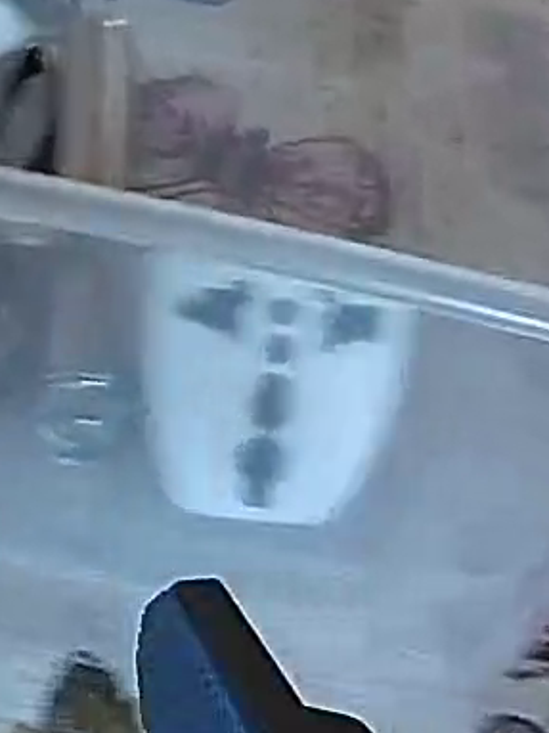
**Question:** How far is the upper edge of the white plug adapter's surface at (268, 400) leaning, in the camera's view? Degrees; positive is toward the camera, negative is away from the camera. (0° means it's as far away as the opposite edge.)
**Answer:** 53

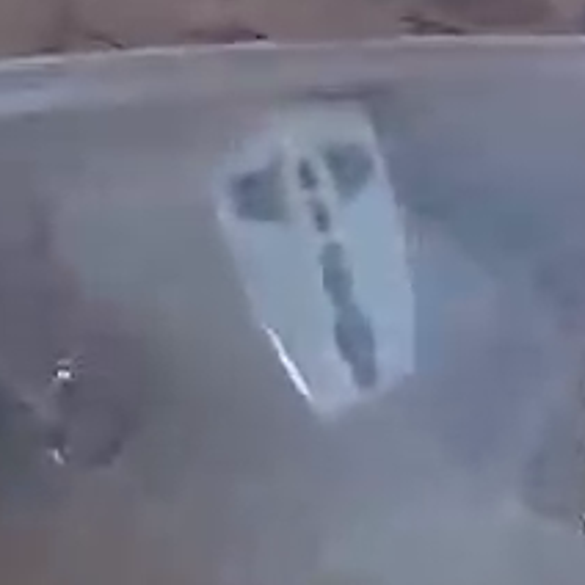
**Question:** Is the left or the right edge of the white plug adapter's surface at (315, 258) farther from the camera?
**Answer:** The right edge

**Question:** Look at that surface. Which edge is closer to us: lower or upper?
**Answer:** The upper edge

